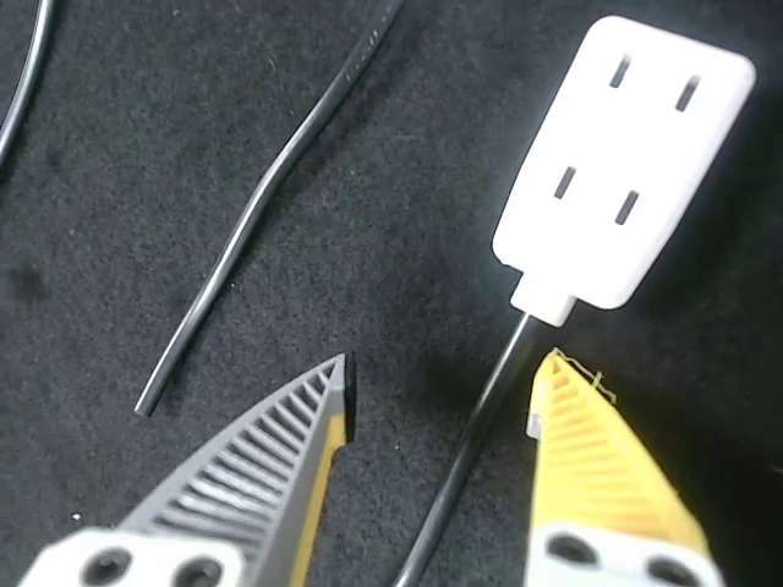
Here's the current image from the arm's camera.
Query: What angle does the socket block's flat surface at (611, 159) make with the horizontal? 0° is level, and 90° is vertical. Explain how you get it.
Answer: Normal (right, down, forward): x=-0.34, y=0.03, z=-0.94
Up: x=-0.31, y=0.02, z=-0.95
Result: 2 degrees
